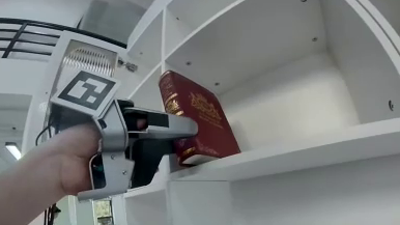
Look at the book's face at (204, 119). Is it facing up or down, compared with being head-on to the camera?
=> up
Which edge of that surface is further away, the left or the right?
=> right
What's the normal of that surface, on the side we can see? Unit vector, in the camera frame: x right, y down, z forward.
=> (0.65, -0.63, -0.43)
